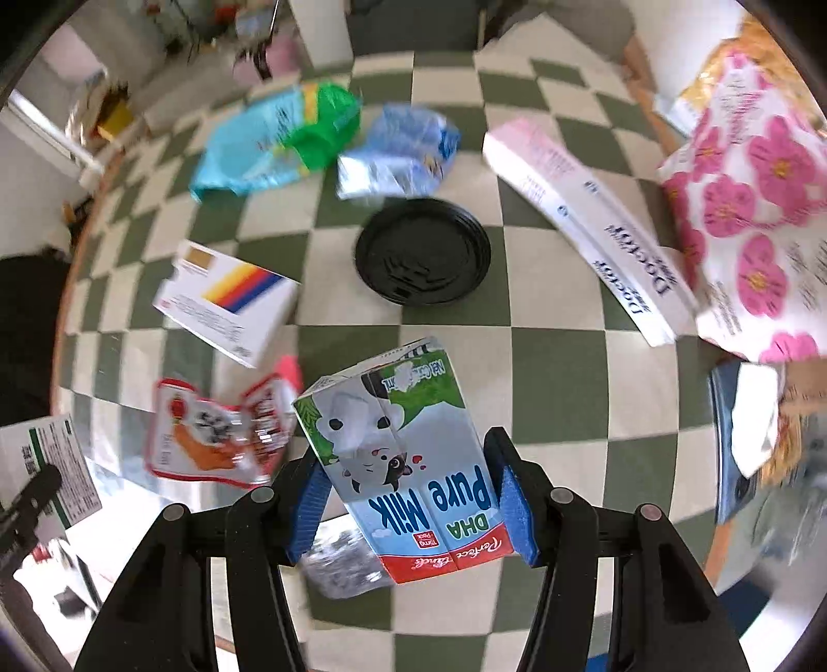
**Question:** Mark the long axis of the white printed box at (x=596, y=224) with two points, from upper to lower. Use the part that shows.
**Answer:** (x=491, y=128) and (x=680, y=340)

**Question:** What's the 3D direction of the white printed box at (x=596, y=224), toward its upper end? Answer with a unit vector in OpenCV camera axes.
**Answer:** [-0.59, -0.78, 0.20]

